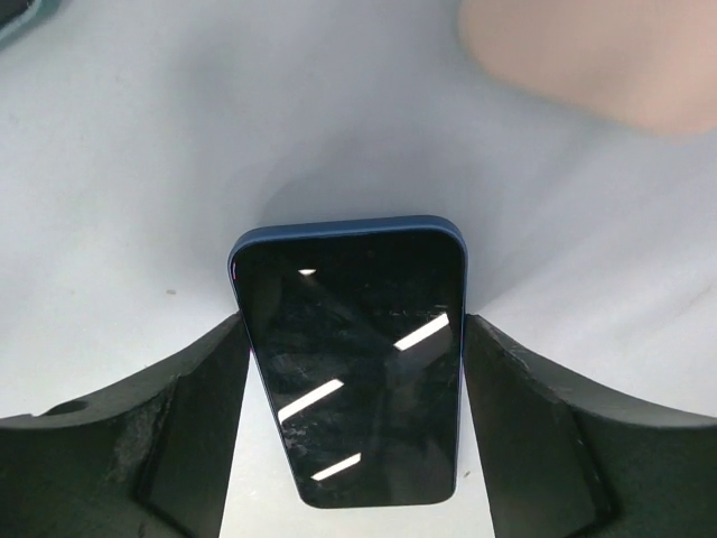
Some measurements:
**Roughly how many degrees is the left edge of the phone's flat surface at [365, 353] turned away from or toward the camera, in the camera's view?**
away by 1°

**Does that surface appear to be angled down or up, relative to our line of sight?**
down

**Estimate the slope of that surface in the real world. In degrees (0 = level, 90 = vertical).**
1°

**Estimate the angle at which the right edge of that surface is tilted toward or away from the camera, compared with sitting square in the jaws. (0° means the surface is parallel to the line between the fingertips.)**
toward by 1°

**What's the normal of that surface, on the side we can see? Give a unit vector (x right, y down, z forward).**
(-0.03, 0.51, -0.86)

